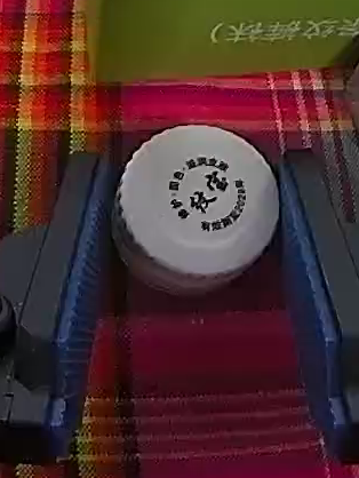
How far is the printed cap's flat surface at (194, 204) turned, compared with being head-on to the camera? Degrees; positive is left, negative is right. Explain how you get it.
Normal (right, down, forward): x=0.11, y=-0.20, z=-0.97
Result: -8
